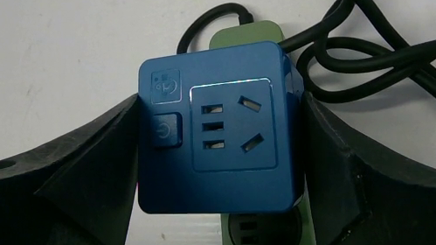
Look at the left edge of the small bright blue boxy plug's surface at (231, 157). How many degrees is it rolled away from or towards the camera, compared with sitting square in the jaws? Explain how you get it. Normal (right, down, forward): x=-0.36, y=-0.09, z=-0.93
Line between the fingertips: x=1.00, y=0.01, z=-0.06
Result: 18 degrees away
